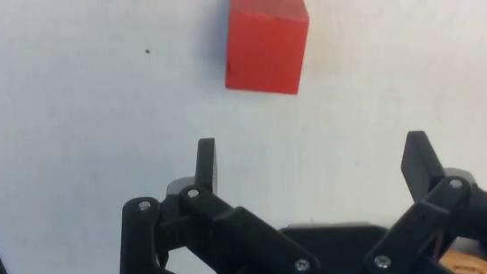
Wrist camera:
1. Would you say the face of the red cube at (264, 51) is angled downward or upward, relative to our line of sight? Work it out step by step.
Normal (right, down, forward): [0.02, 0.64, -0.77]
Result: down
